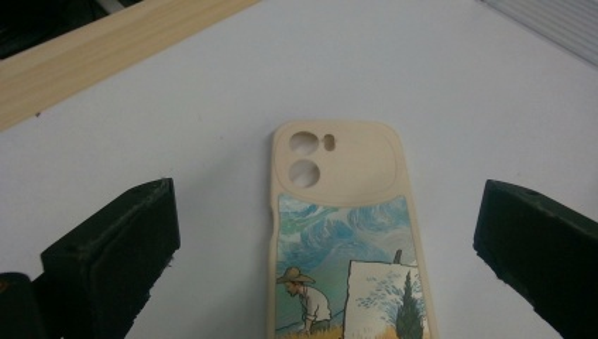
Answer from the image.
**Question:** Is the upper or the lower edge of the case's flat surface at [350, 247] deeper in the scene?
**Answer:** The upper edge

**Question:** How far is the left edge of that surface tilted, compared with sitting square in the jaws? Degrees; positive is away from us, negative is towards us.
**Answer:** -4

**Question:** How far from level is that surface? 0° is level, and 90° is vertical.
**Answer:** 1 degree

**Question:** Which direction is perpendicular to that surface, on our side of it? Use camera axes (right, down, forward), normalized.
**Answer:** (0.07, -0.49, -0.87)

